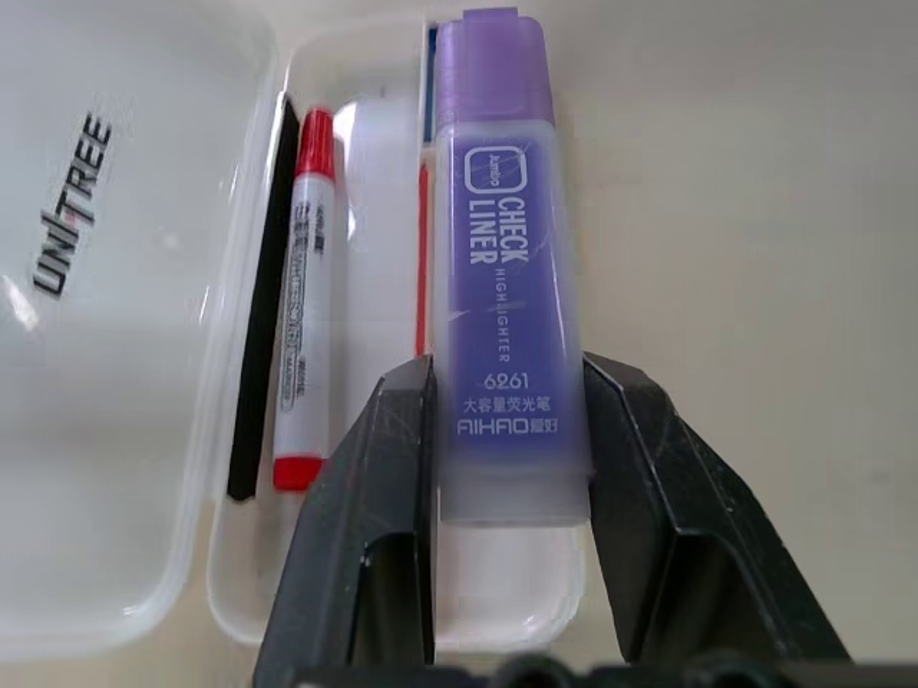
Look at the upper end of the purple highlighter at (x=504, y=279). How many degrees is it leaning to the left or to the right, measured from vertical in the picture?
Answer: To the left by 5 degrees
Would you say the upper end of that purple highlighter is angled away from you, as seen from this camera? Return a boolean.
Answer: True
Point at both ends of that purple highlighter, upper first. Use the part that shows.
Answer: (x=482, y=9) and (x=524, y=526)
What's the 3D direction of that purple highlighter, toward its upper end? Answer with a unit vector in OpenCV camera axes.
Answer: (-0.03, -0.90, 0.44)
